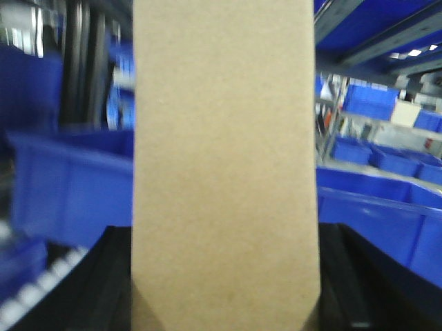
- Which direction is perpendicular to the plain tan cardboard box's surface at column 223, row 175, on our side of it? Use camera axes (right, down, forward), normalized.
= (-0.03, -0.01, -1.00)
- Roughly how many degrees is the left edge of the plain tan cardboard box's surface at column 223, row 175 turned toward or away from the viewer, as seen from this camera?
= Away from the viewer by 1°.
